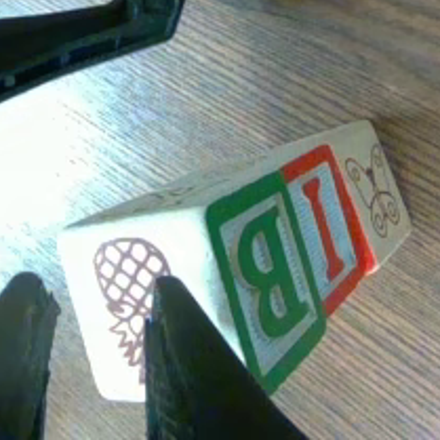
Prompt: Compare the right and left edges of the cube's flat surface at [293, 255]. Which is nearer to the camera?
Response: left

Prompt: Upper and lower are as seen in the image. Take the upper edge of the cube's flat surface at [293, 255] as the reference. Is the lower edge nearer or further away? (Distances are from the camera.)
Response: nearer

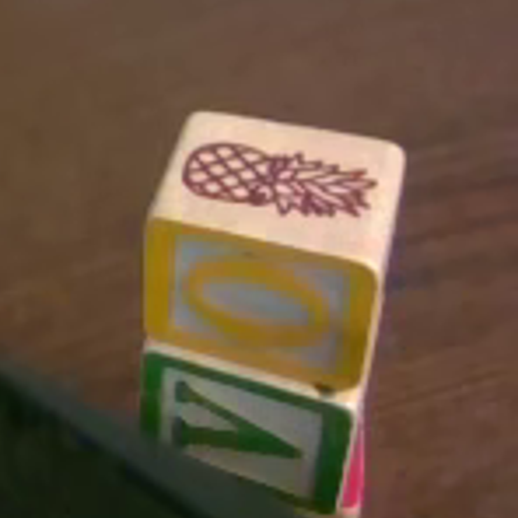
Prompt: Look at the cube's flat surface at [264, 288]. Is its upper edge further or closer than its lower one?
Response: closer

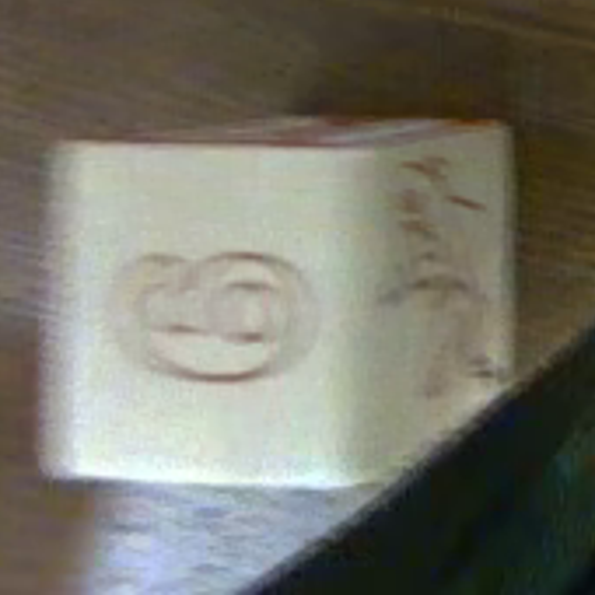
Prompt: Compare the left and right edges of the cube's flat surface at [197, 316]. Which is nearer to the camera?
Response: right

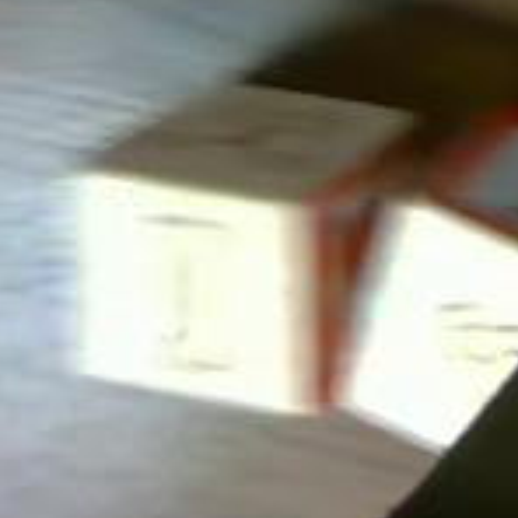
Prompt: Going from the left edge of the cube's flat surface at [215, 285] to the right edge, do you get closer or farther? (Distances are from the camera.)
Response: closer

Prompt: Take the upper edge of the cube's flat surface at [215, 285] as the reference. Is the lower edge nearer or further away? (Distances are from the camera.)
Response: further away

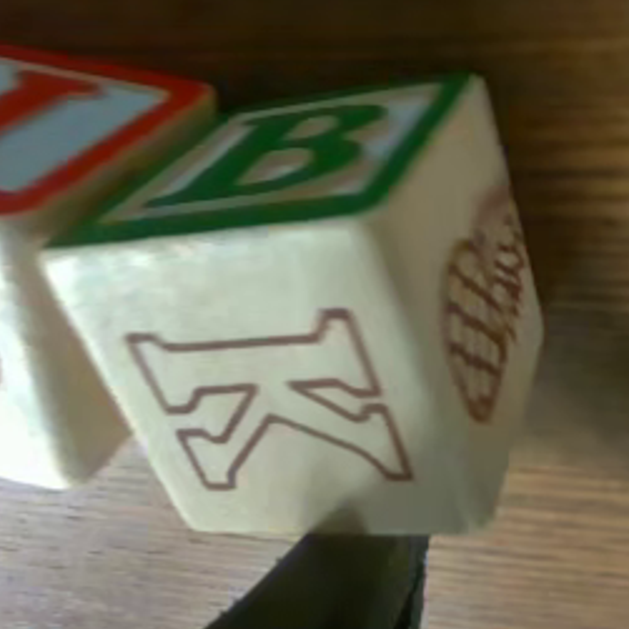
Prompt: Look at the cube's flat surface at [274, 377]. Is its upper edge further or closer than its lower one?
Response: closer

